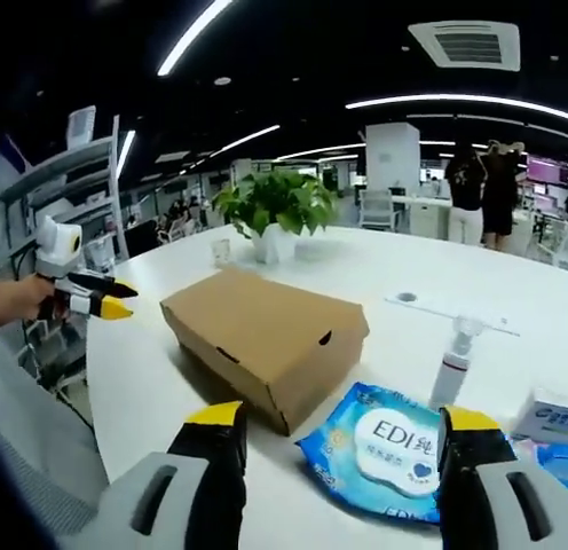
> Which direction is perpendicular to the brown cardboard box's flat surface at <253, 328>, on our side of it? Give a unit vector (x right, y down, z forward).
x=-0.14, y=-0.91, z=-0.38
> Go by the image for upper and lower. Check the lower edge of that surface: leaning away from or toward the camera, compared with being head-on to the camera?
Toward.
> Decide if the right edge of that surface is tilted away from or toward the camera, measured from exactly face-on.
Toward.
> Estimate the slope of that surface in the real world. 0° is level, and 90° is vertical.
2 degrees.
